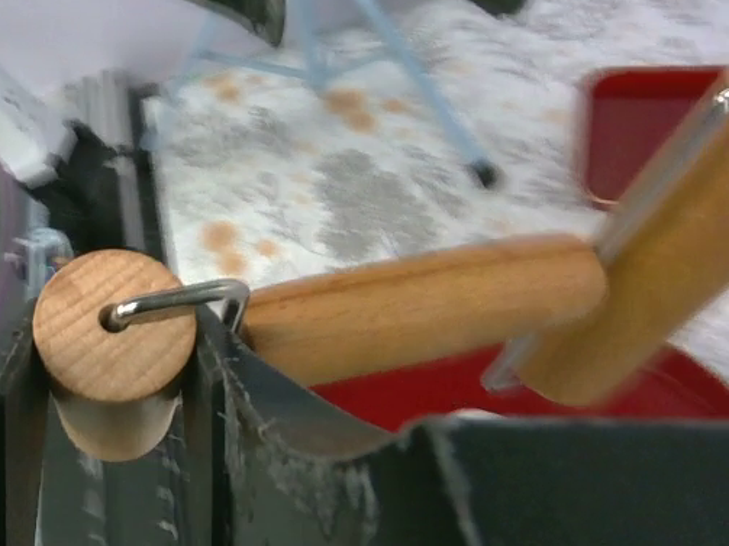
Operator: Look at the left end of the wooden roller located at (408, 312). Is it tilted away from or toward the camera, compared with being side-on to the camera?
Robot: toward
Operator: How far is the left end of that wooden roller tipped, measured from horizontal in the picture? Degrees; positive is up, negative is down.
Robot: -13
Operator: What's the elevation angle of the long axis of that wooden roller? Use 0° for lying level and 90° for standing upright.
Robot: 18 deg
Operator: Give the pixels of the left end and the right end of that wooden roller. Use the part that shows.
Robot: (249, 348) and (601, 268)
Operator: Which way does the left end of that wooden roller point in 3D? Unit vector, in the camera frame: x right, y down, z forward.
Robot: x=-0.87, y=0.21, z=-0.45
